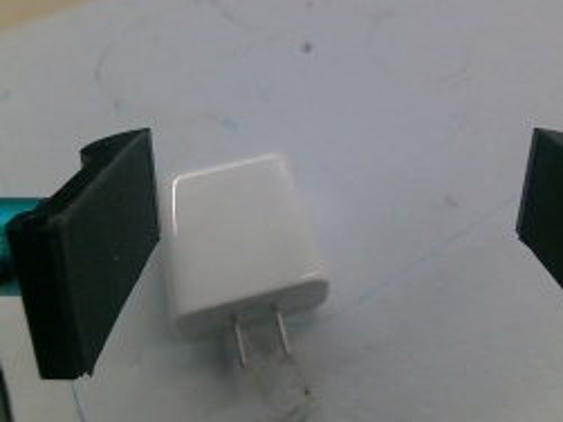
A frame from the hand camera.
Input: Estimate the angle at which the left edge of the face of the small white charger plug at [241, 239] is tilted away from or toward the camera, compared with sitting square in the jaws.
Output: Toward by 2 deg.
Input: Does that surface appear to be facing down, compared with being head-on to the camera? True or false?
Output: False.
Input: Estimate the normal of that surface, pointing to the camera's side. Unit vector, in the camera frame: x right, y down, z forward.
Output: (0.01, -0.51, -0.86)
